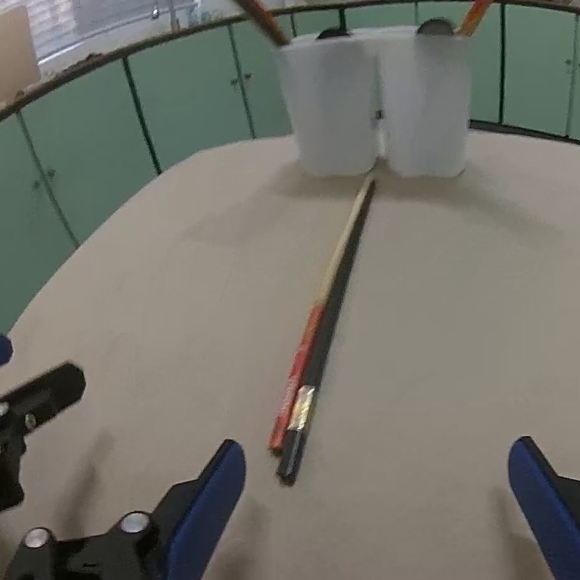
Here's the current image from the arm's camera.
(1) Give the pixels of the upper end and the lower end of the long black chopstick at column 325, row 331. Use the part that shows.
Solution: column 373, row 181 and column 284, row 483
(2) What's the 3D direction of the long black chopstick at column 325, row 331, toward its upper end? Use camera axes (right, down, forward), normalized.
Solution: x=0.28, y=-0.64, z=0.71
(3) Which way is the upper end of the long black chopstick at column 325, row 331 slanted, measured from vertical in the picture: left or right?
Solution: Right.
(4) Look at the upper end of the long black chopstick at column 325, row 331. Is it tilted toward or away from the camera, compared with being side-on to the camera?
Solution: Away.
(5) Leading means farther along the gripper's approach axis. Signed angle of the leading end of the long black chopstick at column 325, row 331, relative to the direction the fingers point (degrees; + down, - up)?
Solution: -32
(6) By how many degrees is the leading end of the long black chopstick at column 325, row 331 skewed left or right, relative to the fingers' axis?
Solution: 8° right.
